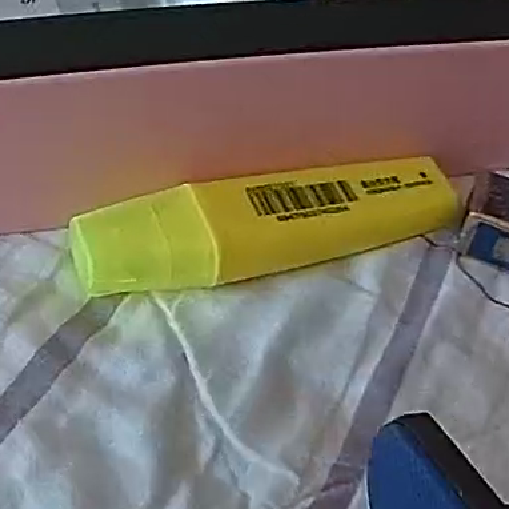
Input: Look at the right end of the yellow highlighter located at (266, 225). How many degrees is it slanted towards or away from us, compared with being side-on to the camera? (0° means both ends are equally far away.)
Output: 27 deg away from us
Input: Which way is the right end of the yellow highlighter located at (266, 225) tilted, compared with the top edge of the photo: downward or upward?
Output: upward
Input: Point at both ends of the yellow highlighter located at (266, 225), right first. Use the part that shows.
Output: (458, 187) and (73, 260)
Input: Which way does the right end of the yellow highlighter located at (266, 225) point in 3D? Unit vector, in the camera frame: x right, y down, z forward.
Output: x=0.90, y=-0.17, z=0.40
